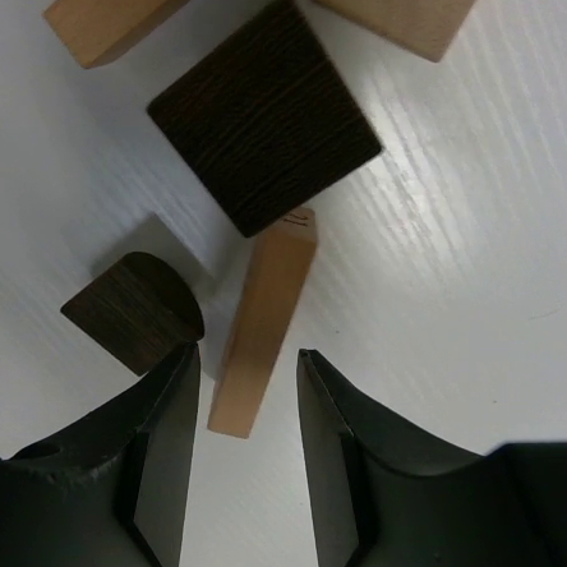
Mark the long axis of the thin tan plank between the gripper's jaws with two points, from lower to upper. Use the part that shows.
(227, 436) and (296, 204)

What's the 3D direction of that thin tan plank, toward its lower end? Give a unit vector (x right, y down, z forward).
[-0.26, 0.83, 0.49]

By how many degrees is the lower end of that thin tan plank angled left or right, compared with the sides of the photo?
Left by 17 degrees.

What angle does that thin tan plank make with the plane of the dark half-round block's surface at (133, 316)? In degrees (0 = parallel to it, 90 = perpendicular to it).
2 degrees.

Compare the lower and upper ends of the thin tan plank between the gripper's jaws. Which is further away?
The lower end.

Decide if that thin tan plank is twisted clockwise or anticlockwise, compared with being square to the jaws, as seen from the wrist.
Clockwise.

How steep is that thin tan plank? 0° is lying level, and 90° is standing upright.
1 degree.

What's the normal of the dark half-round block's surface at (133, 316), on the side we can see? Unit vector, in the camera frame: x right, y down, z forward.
[0.01, 0.47, -0.88]

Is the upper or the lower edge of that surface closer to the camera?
The upper edge.

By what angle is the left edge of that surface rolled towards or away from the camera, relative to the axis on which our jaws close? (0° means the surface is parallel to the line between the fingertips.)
Away from the camera by 3 degrees.

